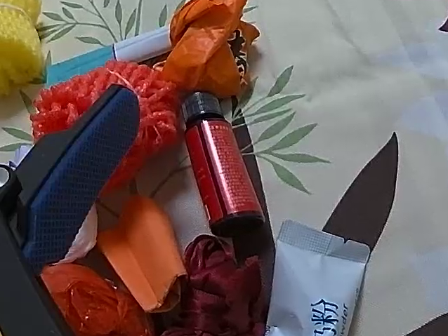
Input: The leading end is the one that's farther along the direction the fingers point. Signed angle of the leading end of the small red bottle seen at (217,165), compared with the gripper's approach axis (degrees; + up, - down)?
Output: 22
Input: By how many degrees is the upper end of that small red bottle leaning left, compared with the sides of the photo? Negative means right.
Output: 18
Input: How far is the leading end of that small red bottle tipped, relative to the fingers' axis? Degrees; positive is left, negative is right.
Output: 23
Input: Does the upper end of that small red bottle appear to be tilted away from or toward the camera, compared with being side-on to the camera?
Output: away
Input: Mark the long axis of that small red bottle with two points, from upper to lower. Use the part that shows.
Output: (195,91) and (243,238)
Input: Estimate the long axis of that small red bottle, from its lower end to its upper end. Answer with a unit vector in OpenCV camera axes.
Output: (-0.26, -0.85, 0.45)
